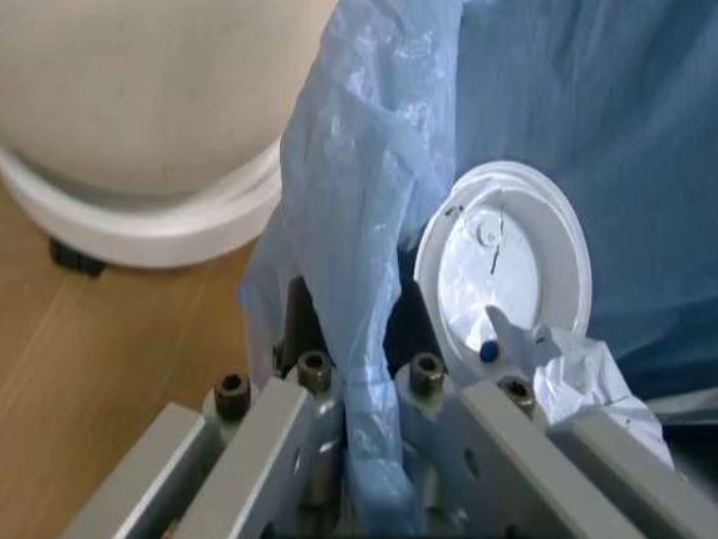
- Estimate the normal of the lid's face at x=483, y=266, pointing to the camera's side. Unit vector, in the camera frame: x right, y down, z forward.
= (0.41, -0.01, -0.91)
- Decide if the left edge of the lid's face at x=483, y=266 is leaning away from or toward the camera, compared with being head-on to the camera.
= Toward.
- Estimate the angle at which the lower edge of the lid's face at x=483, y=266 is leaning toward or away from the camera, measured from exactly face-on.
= Toward by 1°.
